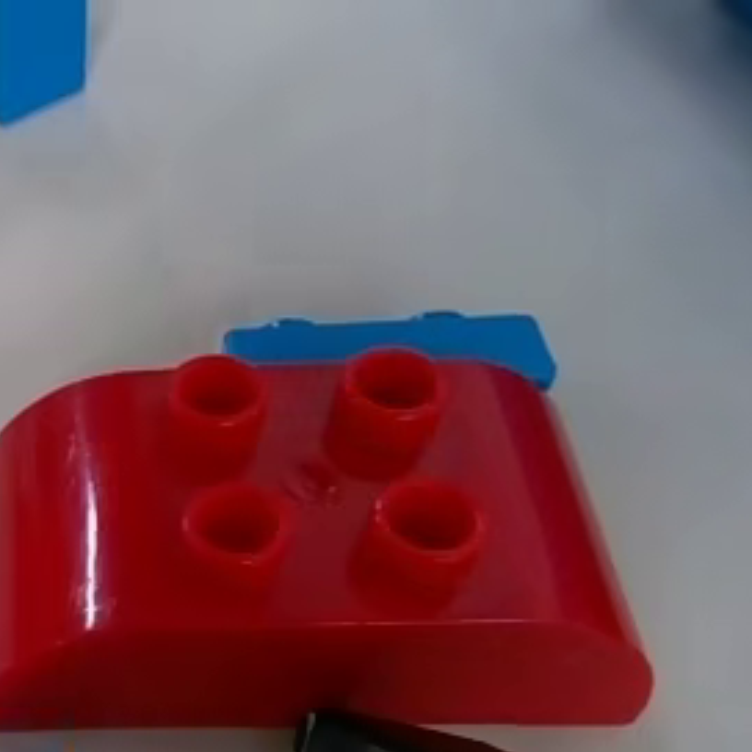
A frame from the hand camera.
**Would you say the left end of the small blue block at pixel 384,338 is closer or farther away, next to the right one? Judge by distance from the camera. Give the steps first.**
Ends: left 224,342; right 562,333
Axis, right to left (right, down, forward): (-0.94, -0.02, -0.35)
Result: closer

